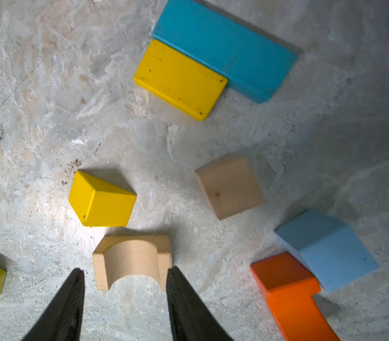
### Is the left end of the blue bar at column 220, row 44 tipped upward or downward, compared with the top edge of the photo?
up

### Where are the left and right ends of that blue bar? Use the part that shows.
column 161, row 10 and column 284, row 82

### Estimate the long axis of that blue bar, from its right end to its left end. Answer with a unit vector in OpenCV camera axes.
(-0.81, -0.54, -0.23)

